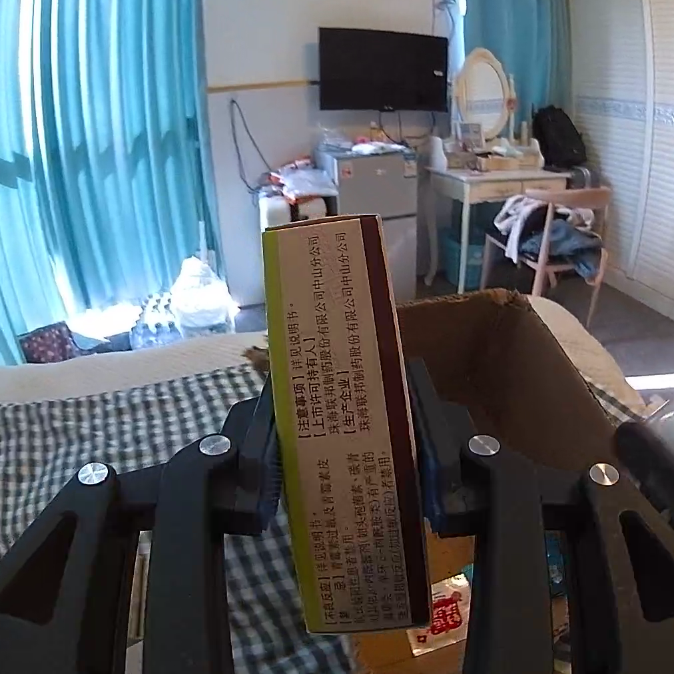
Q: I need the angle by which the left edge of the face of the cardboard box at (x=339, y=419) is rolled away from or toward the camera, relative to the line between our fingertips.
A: away by 1 deg
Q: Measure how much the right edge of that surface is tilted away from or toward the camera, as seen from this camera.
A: toward by 1 deg
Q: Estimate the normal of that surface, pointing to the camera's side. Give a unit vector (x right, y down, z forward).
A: [-0.03, -0.23, -0.97]
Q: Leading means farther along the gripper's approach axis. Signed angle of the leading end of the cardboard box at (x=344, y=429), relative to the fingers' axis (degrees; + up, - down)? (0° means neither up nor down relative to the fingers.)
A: 51
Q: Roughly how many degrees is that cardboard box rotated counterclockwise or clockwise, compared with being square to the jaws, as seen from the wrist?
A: counterclockwise by 9 deg
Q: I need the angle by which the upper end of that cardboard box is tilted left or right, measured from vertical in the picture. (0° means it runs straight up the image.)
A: left by 7 deg
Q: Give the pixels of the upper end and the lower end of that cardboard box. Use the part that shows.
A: (x=319, y=219) and (x=372, y=633)
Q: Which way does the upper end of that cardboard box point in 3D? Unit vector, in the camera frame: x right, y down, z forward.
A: [-0.11, -0.97, 0.23]
